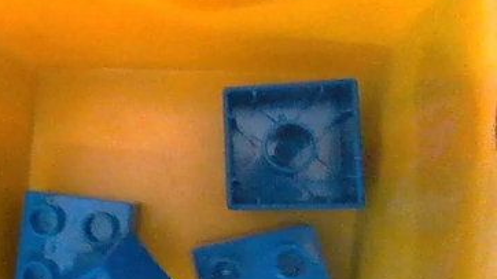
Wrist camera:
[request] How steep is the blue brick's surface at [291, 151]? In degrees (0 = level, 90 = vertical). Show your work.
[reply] Normal (right, down, forward): (0.00, -0.04, -1.00)
Up: (0.01, -0.11, -0.99)
Result: 4 deg
